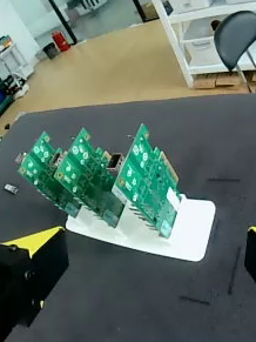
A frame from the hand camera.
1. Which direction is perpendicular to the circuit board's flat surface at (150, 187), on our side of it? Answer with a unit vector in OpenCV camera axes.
(0.80, 0.04, -0.60)
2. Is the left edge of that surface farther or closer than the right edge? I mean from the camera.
closer
